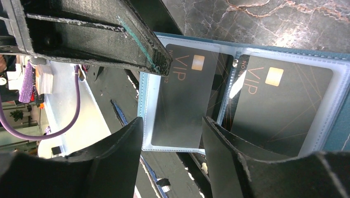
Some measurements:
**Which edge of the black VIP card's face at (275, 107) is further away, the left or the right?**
Left.

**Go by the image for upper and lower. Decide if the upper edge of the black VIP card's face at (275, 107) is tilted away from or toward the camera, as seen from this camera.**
Toward.

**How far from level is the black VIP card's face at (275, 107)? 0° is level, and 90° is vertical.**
5 degrees.

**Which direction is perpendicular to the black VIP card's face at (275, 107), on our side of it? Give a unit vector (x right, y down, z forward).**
x=-0.65, y=0.16, z=-0.74

